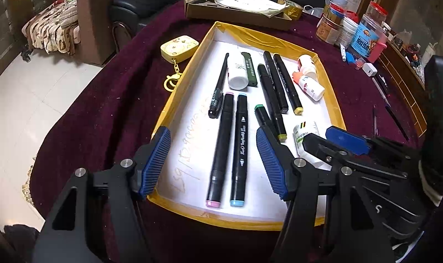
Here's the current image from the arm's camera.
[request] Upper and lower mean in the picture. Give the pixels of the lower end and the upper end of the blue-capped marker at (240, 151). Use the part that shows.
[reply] (236, 206) and (242, 94)
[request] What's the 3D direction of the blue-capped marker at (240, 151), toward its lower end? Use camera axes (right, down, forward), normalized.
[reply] (-0.09, 0.87, -0.48)
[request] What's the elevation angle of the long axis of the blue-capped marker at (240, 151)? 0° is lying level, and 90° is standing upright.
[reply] 3 degrees.
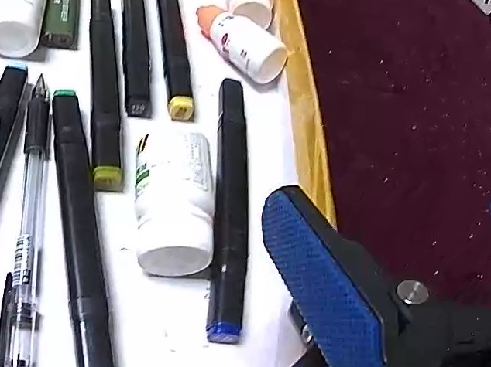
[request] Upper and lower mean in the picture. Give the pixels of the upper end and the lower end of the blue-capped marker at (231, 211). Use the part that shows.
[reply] (229, 78) and (224, 344)
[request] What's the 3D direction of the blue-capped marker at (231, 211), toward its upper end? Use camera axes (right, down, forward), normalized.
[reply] (-0.03, -0.83, 0.56)
